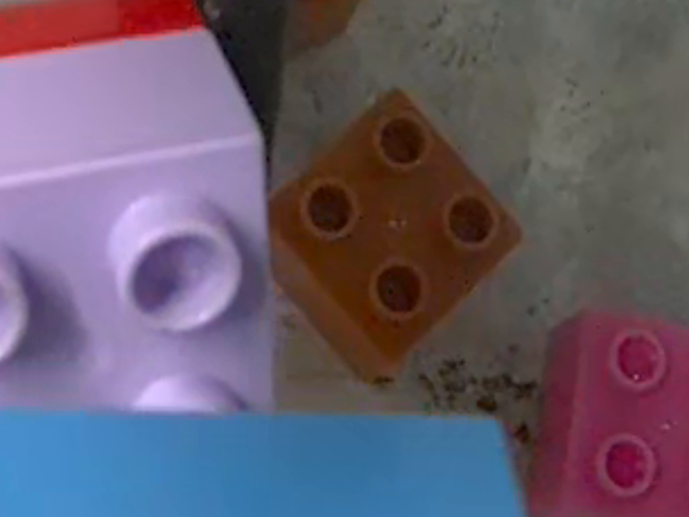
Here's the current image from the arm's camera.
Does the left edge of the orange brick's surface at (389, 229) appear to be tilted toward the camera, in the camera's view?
Yes
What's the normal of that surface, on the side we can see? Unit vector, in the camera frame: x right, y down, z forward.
(0.22, -0.11, -0.97)
